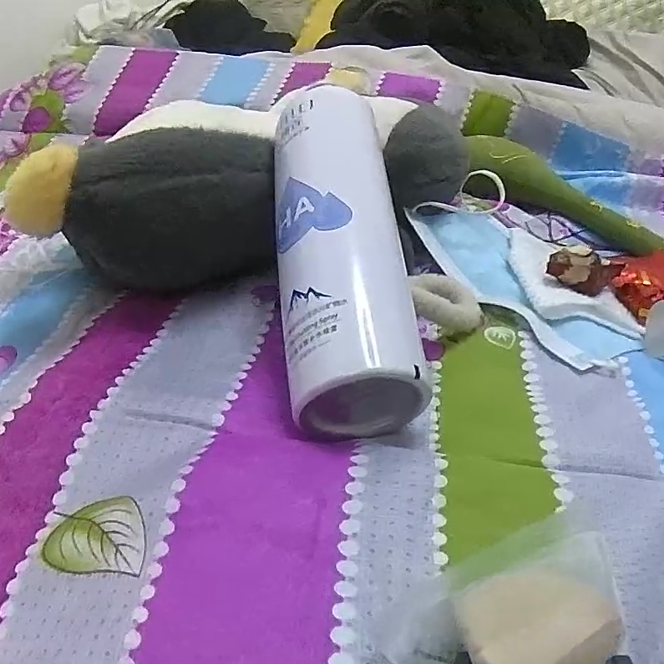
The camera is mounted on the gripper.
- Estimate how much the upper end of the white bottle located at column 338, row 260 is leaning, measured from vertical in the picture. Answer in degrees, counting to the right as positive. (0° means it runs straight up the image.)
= -6
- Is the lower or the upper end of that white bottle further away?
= Upper
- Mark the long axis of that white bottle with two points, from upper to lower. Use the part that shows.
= column 327, row 84 and column 361, row 437
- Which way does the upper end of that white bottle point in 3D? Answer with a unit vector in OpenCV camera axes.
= [-0.11, -0.82, 0.57]
